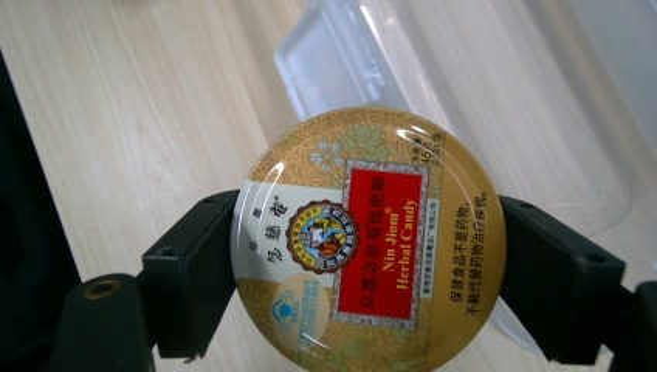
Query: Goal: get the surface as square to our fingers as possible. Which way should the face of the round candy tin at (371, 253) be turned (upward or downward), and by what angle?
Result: turn it 19 degrees down
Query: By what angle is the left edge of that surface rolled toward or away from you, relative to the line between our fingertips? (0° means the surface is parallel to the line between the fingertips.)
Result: 4 degrees away
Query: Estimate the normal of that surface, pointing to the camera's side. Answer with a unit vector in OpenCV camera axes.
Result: [-0.06, -0.03, -1.00]
